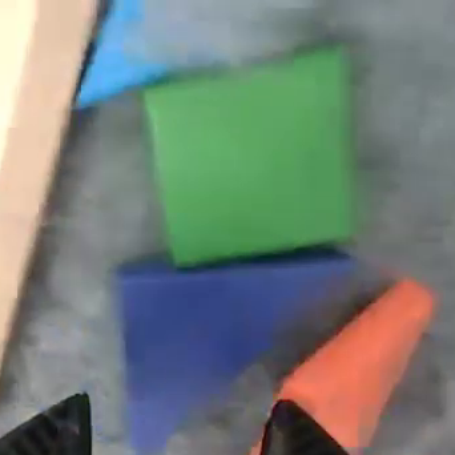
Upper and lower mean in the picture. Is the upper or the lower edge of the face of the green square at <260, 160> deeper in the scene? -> lower
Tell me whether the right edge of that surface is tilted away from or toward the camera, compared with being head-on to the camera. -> away
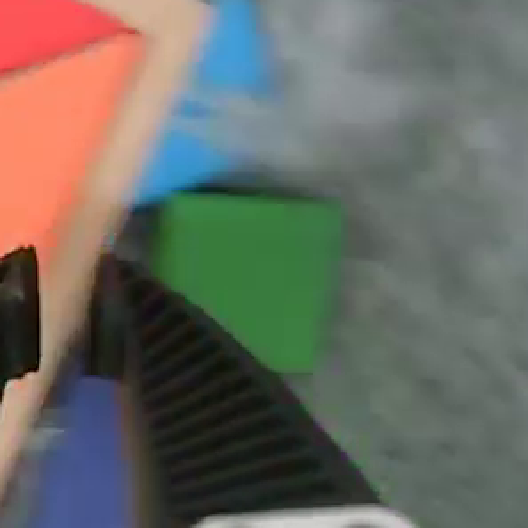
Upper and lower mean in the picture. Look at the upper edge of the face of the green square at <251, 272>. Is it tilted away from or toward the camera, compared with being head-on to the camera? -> toward
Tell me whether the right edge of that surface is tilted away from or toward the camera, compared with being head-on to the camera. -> away
